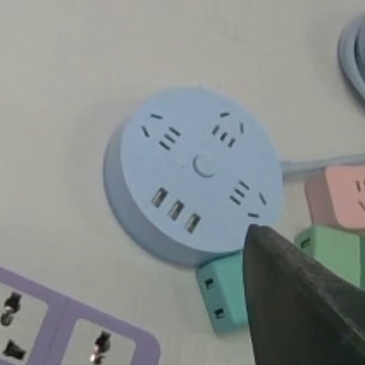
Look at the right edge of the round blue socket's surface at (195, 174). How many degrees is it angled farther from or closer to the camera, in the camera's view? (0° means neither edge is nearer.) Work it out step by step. Normal (right, down, forward): [0.41, -0.36, -0.84]
Result: Farther by 27 degrees.
